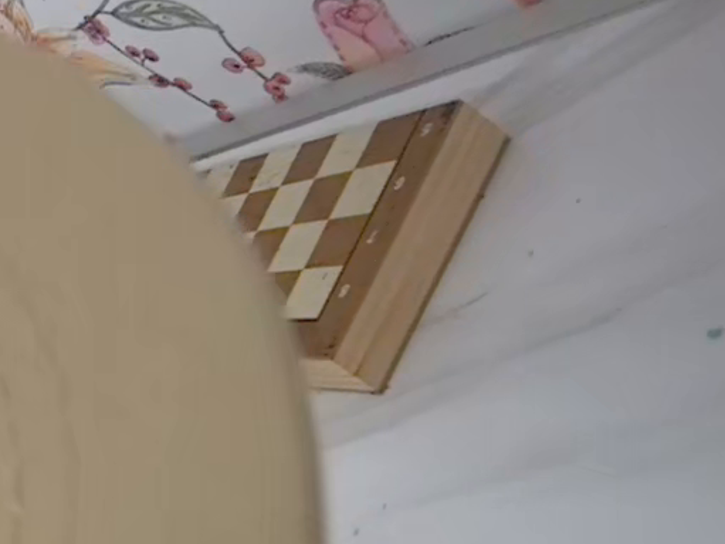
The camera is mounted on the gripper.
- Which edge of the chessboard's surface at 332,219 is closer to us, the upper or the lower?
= The lower edge.
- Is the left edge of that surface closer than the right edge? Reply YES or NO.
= NO
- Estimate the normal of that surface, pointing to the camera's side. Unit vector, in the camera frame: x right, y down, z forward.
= (-0.64, -0.52, -0.57)
